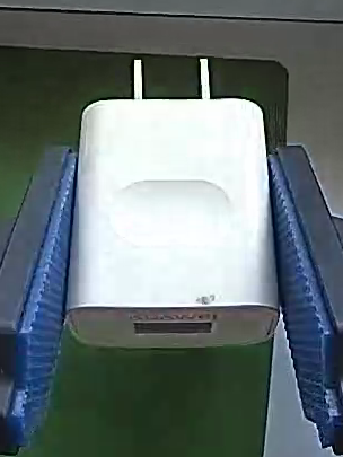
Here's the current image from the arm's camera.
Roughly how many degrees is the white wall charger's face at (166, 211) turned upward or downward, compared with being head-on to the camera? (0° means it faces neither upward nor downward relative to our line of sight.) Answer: 22° up
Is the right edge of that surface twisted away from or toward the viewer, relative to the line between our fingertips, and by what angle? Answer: 4° toward
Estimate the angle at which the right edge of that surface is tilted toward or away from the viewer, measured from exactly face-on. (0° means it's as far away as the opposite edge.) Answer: 4° toward
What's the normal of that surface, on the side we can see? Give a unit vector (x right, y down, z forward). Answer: (-0.05, -0.35, -0.94)
